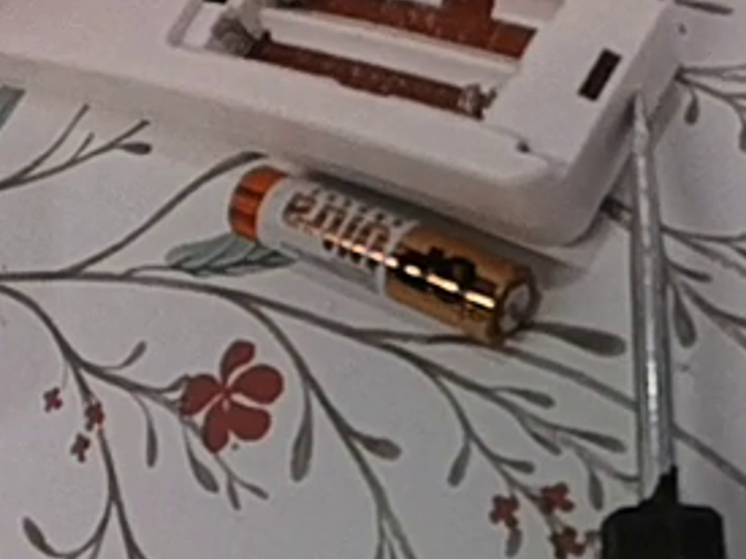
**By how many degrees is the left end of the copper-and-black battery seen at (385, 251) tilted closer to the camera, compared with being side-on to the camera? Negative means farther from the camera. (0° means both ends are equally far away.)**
-31

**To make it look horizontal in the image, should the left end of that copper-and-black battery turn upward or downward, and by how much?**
Turn it down by 24 degrees

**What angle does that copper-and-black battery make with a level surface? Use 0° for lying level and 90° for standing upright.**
1 degree

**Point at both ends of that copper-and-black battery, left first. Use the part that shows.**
(236, 187) and (531, 318)

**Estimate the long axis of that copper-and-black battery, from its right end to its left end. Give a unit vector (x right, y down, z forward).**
x=-0.78, y=-0.37, z=0.50

